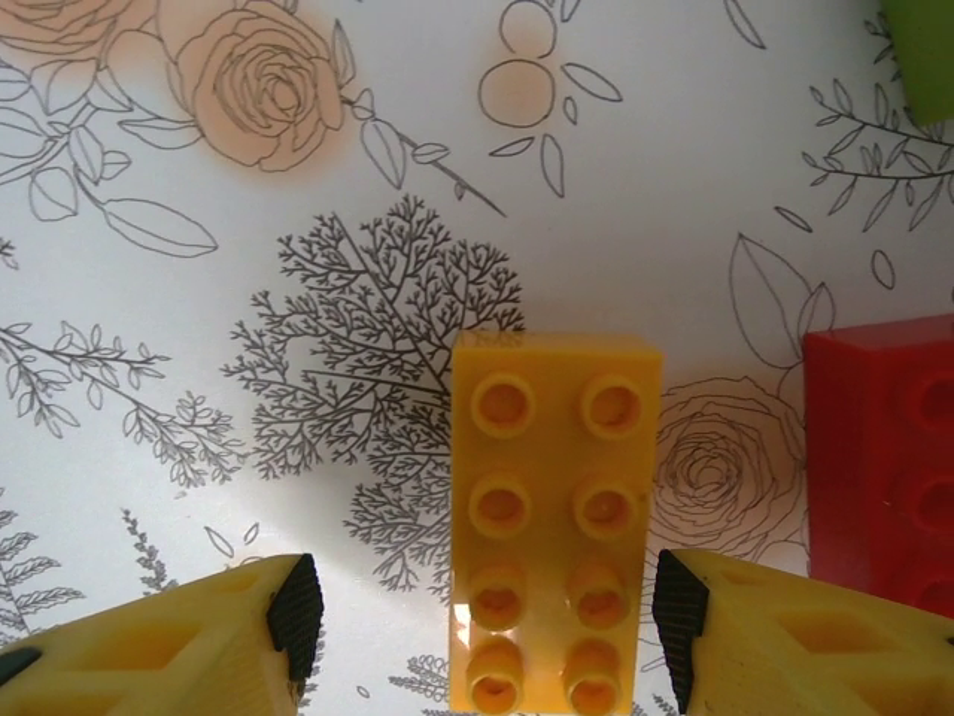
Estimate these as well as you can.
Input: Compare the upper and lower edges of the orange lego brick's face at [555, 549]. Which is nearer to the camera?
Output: The upper edge.
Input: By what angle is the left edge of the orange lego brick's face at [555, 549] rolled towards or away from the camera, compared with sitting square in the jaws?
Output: 1° away from the camera.
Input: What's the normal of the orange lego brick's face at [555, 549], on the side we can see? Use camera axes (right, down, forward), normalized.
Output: (-0.03, 0.21, -0.98)
